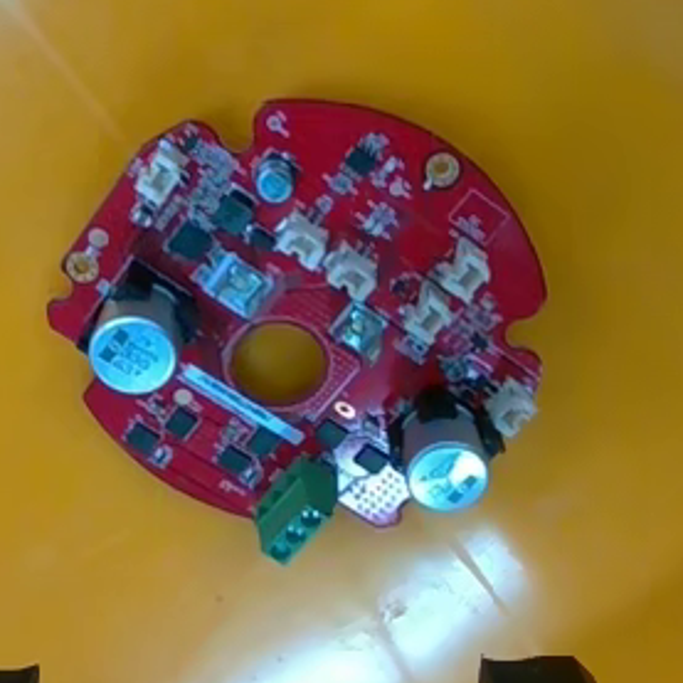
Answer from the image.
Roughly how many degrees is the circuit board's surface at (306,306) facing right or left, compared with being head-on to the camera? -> 0°
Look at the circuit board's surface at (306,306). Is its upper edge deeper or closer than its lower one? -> closer
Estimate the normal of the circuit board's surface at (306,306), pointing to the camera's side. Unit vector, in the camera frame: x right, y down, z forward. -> x=0.04, y=0.49, z=-0.87
